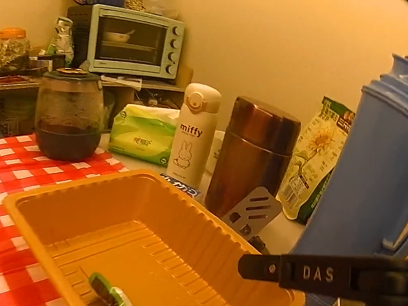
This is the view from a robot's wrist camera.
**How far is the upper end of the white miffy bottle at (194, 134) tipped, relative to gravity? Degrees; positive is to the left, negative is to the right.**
3

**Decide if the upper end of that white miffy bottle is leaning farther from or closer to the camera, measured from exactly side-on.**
closer to the camera

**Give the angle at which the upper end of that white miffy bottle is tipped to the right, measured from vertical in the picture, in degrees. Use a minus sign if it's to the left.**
11

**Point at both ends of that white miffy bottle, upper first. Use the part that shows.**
(203, 84) and (183, 185)

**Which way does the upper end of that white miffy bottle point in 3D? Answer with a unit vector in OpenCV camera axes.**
[0.24, -0.92, -0.32]

